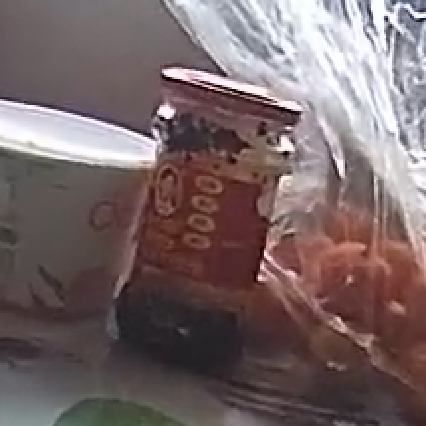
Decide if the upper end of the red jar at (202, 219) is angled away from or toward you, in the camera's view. toward
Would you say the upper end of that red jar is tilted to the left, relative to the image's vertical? nope
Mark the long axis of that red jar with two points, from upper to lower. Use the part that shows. (230, 76) and (171, 363)
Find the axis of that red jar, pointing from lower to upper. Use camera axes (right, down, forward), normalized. (0.23, -0.95, -0.20)
